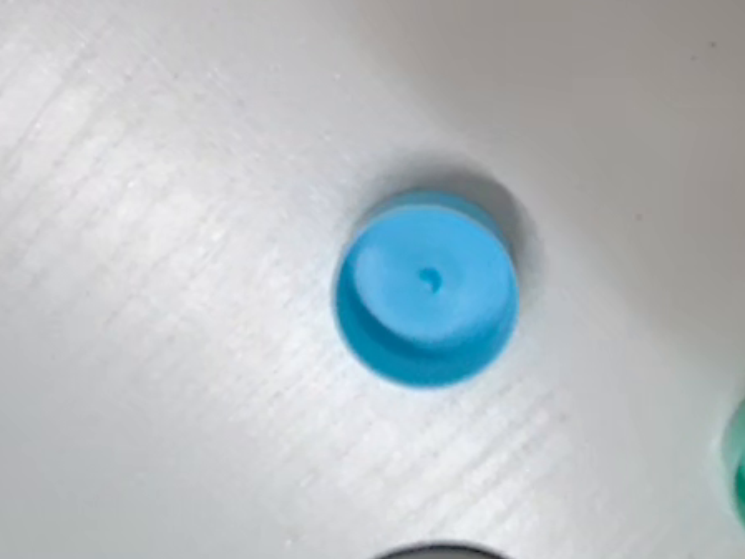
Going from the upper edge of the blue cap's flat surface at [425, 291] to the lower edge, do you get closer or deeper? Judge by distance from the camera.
Deeper

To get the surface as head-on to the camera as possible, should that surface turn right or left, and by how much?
Turn it right by 2 deg

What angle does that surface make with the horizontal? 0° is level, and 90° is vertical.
1 deg

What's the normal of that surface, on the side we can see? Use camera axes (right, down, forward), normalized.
[-0.08, 0.37, -0.92]

